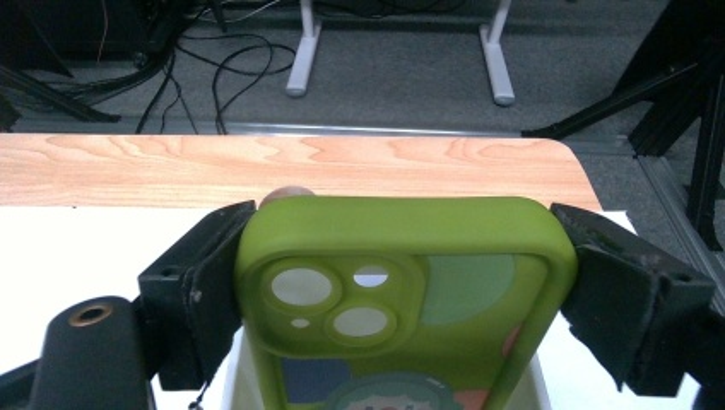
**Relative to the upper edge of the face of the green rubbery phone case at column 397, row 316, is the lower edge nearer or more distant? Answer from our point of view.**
More distant.

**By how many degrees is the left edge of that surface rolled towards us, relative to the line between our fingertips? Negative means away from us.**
3

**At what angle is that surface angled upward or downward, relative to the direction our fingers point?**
14 degrees down.

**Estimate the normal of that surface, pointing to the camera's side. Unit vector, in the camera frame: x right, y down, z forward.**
x=0.05, y=0.53, z=-0.85

